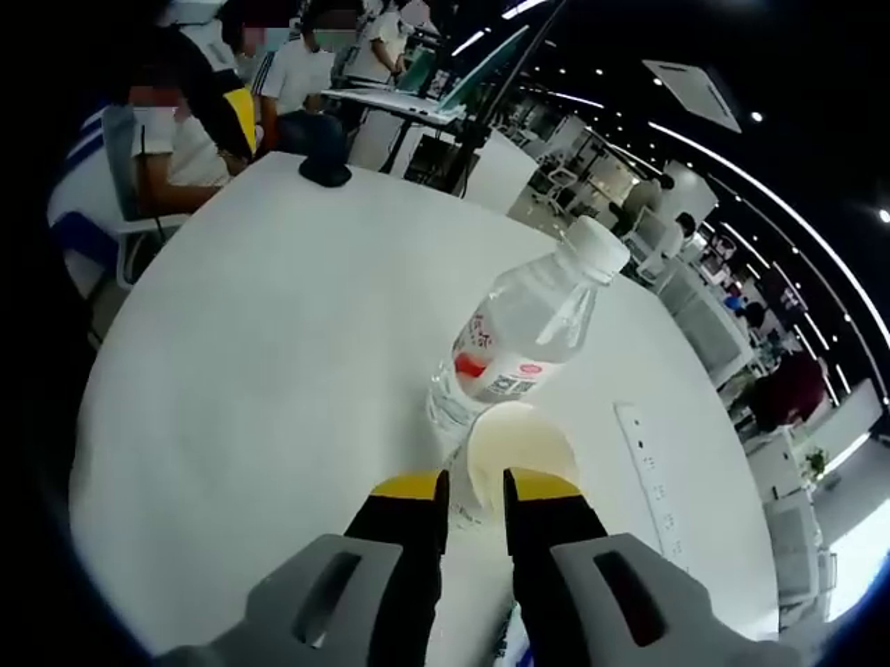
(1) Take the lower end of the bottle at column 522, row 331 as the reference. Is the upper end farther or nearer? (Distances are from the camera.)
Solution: nearer
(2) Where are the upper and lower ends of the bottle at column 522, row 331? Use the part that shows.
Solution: column 611, row 233 and column 429, row 426
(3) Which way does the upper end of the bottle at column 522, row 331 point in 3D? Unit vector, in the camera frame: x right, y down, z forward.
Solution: x=0.51, y=-0.67, z=-0.54
